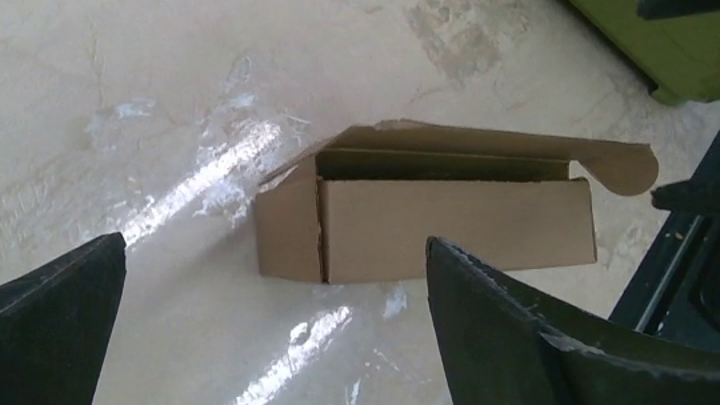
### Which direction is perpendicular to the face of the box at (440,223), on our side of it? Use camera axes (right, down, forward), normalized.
[0.48, -0.04, -0.88]

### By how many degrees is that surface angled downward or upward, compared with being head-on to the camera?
upward by 1 degree

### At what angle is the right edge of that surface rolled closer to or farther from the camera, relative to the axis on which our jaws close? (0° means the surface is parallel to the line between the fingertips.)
farther from the camera by 21 degrees

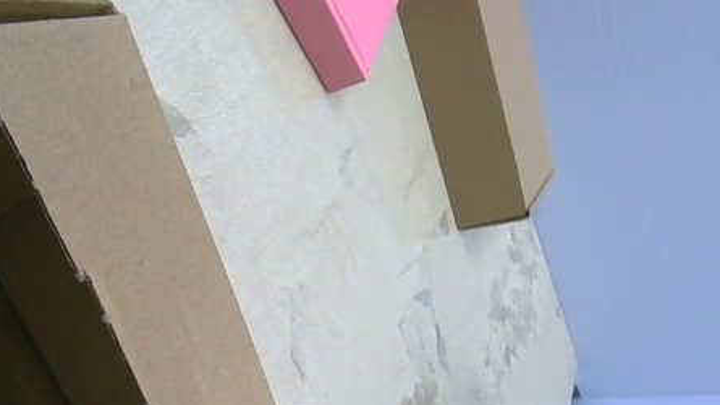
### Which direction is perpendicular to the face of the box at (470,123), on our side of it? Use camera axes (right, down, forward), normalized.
[-0.39, 0.34, -0.86]

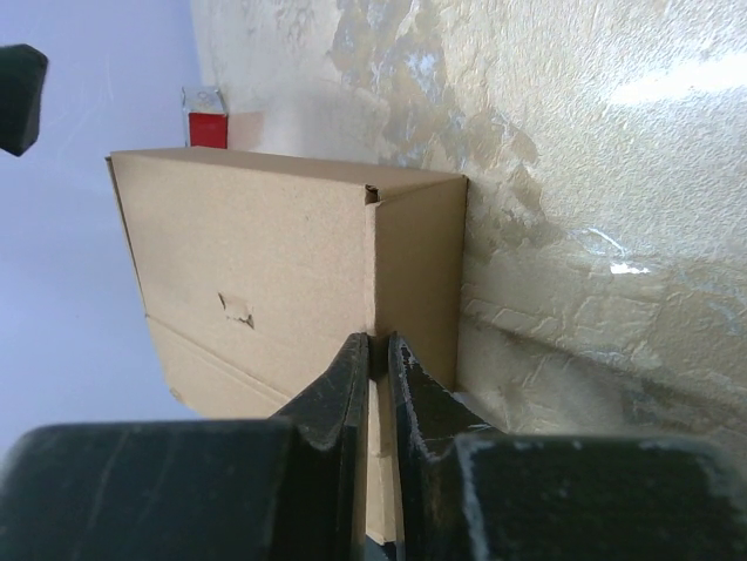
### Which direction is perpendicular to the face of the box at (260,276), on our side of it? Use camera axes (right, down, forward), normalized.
[-0.66, 0.29, -0.69]

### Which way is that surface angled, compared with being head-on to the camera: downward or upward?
downward

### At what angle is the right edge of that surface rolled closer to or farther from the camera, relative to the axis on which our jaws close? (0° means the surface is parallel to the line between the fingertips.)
closer to the camera by 40 degrees

